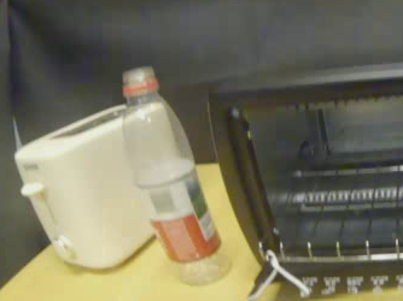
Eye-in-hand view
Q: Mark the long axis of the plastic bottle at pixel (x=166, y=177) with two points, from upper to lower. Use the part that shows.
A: (x=139, y=68) and (x=209, y=281)
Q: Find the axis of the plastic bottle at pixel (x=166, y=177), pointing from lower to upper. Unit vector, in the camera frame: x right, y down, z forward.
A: (-0.24, -0.95, -0.22)
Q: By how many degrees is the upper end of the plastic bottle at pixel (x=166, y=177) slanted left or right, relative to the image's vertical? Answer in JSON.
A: {"direction": "left", "degrees": 18}
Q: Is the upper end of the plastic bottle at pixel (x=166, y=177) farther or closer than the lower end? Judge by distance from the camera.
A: closer
